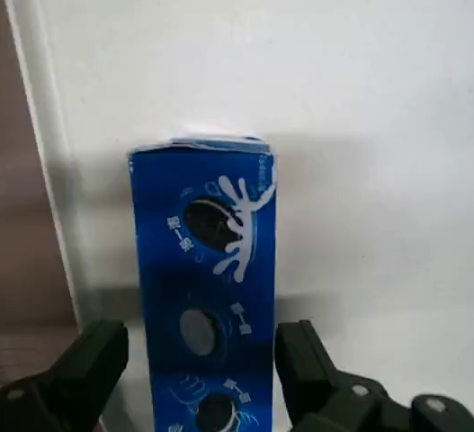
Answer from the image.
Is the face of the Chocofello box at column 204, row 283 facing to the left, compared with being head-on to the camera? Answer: yes
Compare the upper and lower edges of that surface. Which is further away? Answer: lower
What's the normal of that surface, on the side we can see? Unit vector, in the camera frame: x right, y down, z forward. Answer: x=-0.10, y=0.24, z=-0.96
